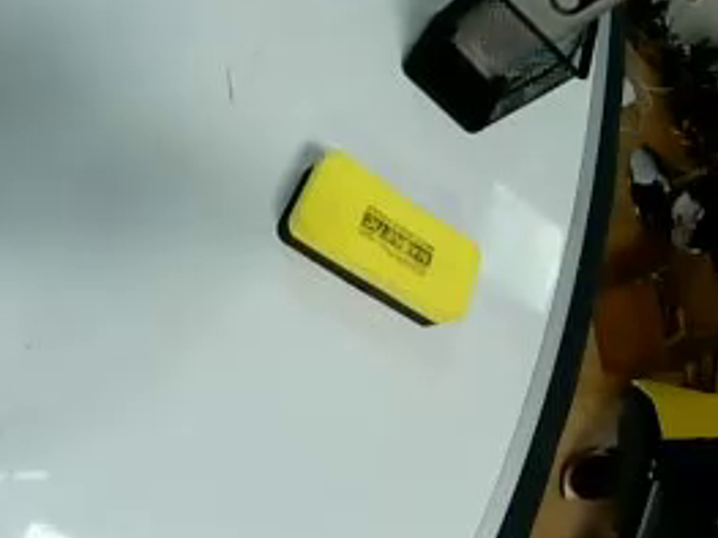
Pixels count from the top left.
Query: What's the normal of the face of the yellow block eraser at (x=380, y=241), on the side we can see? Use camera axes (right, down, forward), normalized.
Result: (0.43, -0.11, -0.89)
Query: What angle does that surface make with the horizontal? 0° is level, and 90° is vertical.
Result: 7°
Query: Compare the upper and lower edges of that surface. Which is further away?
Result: Upper
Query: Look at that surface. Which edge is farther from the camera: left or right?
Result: Right
